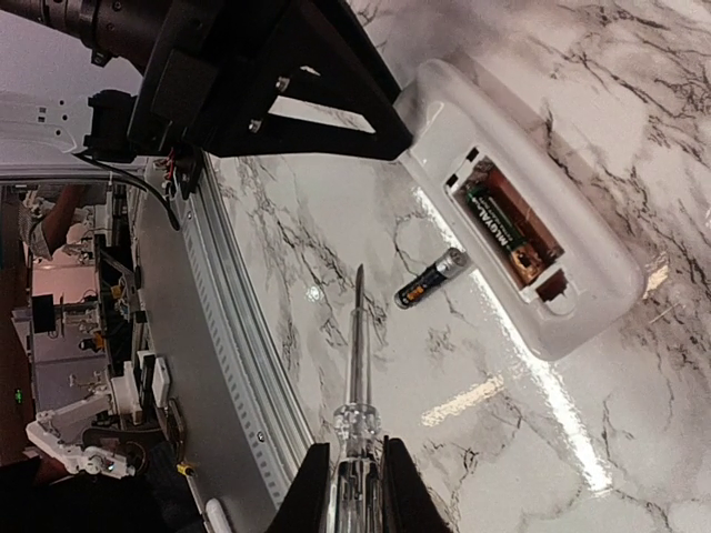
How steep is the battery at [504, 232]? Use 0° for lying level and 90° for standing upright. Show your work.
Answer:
Ends: upper [469, 188]; lower [538, 278]
Axis, lower to upper (right, down, forward): (-0.44, -0.79, 0.44)
Up: (-0.75, 0.05, -0.66)
Result: 0°
